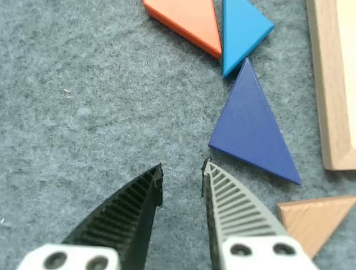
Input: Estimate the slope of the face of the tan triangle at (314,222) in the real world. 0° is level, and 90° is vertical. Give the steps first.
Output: Normal (right, down, forward): (-0.13, -0.07, -0.99)
Up: (-0.11, -0.05, -0.99)
Result: 2 degrees.
